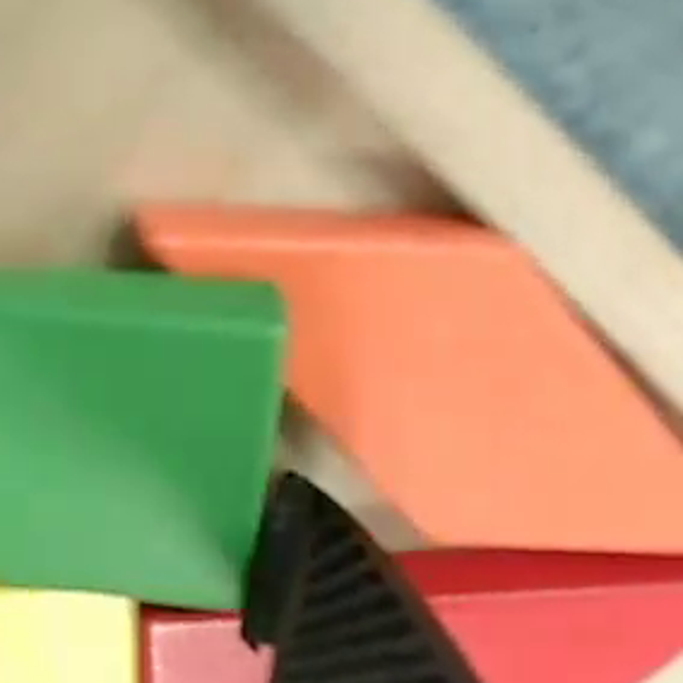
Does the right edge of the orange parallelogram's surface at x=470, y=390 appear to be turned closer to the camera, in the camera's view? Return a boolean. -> false
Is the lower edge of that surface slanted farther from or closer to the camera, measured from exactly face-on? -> farther from the camera
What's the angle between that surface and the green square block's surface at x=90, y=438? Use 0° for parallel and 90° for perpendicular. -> 6 degrees
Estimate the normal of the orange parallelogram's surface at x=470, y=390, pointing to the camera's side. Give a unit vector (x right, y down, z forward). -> [0.23, 0.46, -0.85]
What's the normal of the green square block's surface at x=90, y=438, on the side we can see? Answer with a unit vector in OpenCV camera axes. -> [0.14, 0.52, -0.84]
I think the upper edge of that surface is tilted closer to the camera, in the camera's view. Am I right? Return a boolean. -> true
